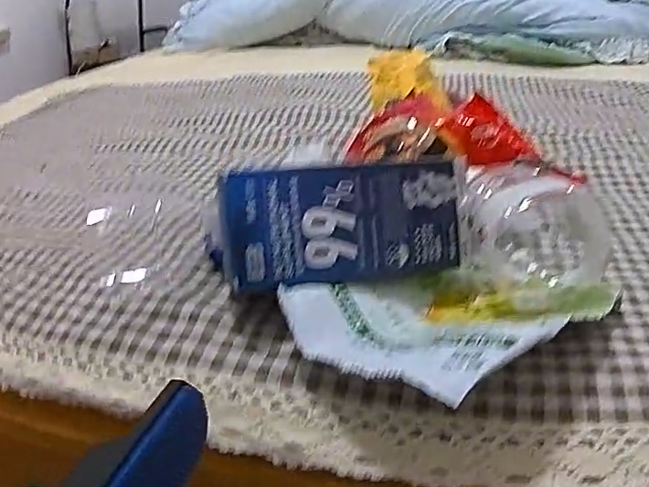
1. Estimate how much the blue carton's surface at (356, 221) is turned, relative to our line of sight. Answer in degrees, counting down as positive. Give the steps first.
Normal (right, down, forward): [0.20, 0.03, -0.98]
Result: 0
